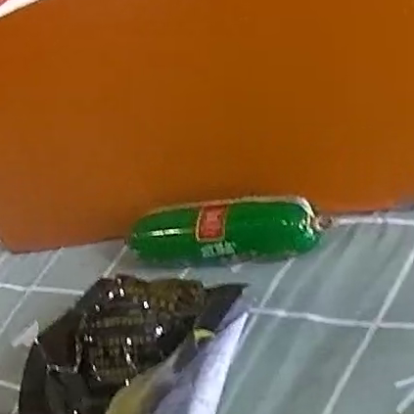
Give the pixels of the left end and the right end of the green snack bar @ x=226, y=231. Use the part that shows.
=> x=128, y=244 and x=326, y=222
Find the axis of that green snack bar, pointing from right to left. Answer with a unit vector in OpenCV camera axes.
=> [-0.85, 0.08, 0.51]
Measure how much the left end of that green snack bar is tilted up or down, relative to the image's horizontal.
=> 6 deg down.
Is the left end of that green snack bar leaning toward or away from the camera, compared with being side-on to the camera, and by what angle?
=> 30 deg away.
